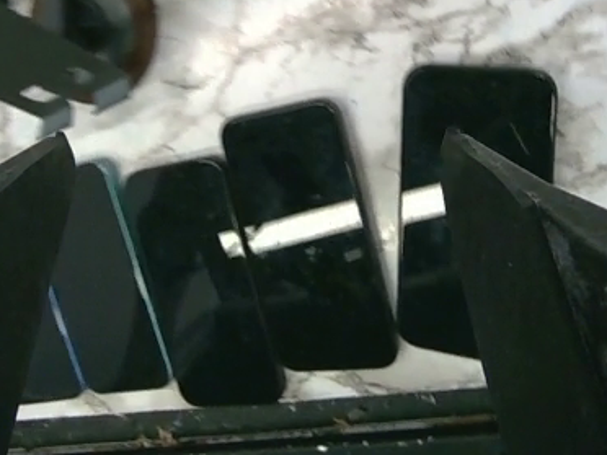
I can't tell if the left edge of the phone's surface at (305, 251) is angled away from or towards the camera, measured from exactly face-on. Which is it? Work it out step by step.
Normal (right, down, forward): x=-0.35, y=0.31, z=-0.89
Result: Away
